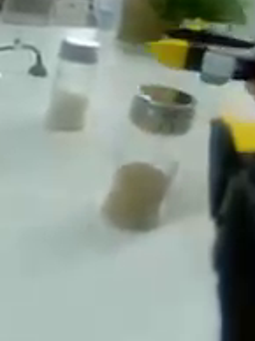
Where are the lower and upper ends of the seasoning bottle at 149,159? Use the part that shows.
126,229 and 167,87
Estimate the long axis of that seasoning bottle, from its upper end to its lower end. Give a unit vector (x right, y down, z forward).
x=-0.20, y=0.85, z=0.49
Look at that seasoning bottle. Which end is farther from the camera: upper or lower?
the lower end
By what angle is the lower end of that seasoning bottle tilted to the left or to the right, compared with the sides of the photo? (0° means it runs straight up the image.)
16 degrees to the left
